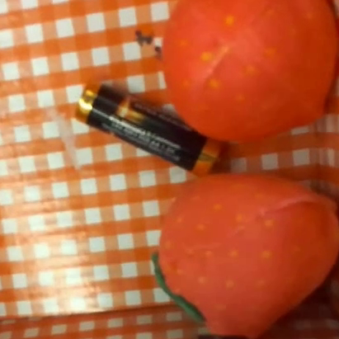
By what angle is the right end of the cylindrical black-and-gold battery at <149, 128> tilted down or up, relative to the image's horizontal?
Down by 27°.
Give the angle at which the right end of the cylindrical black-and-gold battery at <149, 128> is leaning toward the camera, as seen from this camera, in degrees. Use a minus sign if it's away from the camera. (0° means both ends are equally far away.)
4
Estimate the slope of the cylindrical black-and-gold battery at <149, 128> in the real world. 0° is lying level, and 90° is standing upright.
3°.
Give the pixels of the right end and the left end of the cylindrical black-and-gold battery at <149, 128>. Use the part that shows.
<215, 162> and <81, 94>
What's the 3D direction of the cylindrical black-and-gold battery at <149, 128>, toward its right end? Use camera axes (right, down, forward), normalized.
x=0.89, y=0.45, z=-0.01
